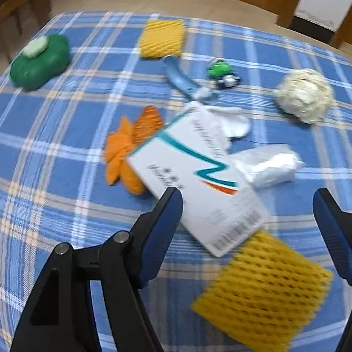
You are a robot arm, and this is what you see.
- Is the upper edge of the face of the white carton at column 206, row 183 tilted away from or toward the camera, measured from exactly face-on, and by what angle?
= toward by 19 deg
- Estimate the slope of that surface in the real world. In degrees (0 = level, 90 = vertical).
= 41 deg
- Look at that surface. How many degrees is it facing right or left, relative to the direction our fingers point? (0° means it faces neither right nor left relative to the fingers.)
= right by 22 deg
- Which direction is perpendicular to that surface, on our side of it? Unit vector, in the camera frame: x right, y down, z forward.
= x=0.07, y=0.28, z=-0.96
